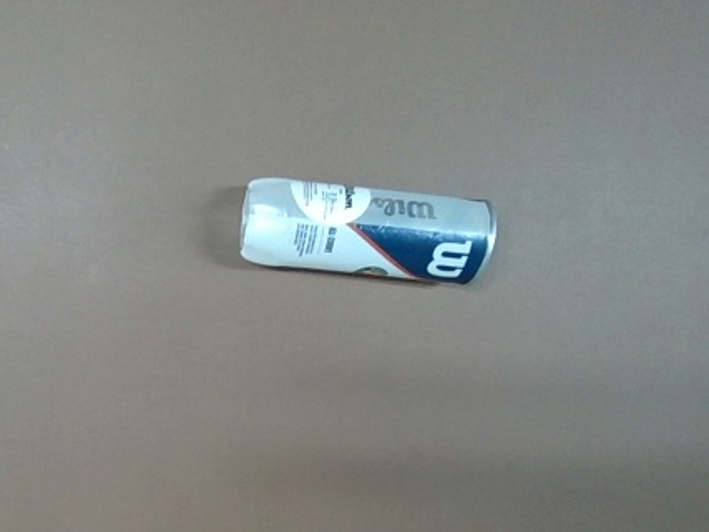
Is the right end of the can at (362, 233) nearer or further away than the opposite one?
further away
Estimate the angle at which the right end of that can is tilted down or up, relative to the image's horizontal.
8° down
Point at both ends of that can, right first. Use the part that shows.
(493, 250) and (240, 217)
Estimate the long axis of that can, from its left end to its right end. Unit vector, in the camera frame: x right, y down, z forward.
[0.96, 0.15, 0.24]
